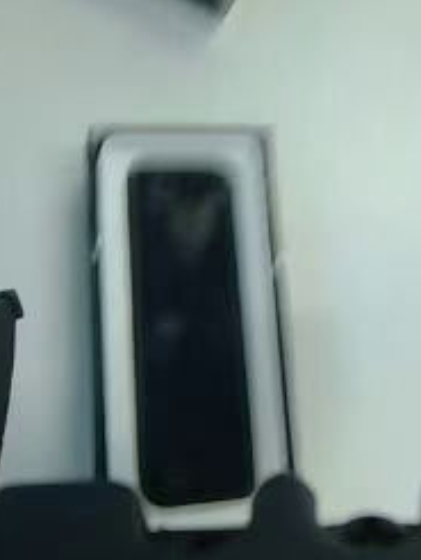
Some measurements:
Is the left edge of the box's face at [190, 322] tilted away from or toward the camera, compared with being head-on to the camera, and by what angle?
3° toward
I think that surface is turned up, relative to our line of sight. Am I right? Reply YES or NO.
YES
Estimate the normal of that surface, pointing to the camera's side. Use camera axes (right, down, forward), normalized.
[0.09, -0.27, -0.96]
